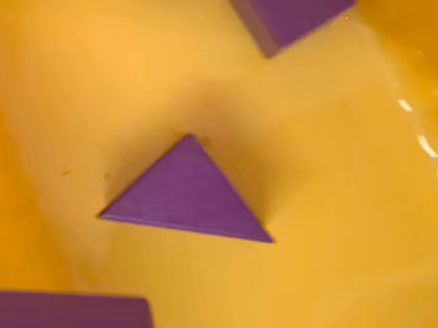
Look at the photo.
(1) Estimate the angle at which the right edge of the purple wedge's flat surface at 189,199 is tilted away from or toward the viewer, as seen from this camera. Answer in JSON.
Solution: {"direction": "away", "degrees": 2}
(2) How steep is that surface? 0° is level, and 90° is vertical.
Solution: 2 degrees
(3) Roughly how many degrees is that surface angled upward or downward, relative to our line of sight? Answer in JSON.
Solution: {"direction": "down", "degrees": 5}
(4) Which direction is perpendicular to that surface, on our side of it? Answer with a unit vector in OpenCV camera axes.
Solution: (0.07, 0.04, -1.00)
